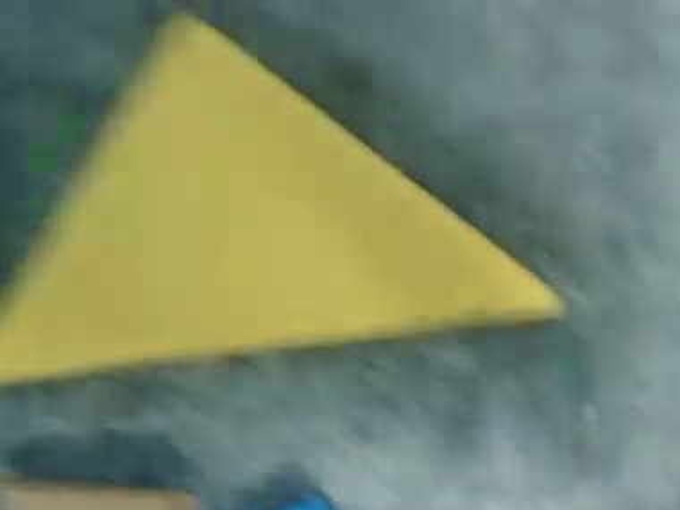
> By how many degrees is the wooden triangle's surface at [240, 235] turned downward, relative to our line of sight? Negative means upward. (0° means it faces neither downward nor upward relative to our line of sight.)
3
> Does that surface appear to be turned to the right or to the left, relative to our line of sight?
Left
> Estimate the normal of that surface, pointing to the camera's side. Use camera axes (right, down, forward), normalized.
x=-0.31, y=0.06, z=-0.95
